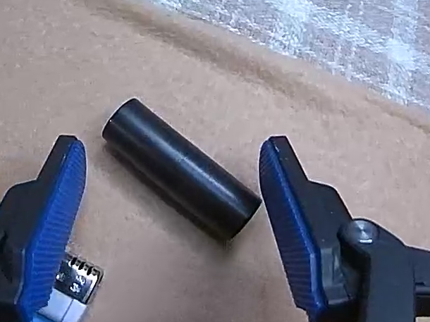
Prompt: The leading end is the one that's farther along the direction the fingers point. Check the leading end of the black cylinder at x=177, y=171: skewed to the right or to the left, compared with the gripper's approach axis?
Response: Left

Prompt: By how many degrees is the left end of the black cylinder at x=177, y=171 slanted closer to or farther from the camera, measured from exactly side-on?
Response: 3° farther

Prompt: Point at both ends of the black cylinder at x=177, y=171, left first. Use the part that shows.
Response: x=113, y=114 and x=243, y=226

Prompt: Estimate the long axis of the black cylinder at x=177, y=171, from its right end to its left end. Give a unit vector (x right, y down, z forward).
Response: (-0.76, -0.65, 0.01)

